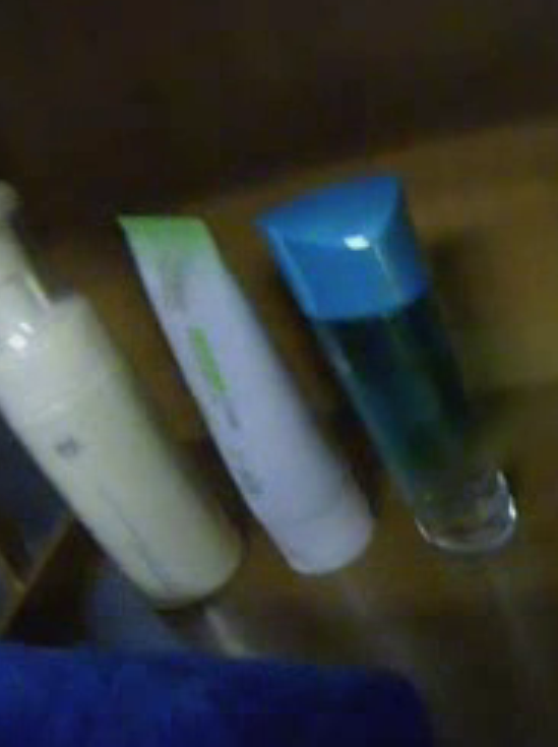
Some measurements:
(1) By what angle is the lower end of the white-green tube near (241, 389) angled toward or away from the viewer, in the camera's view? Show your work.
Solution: Ends: lower (342, 570); upper (156, 207)
Axis, upper to lower (right, down, forward): [0.39, 0.84, 0.38]
Result: 23° away
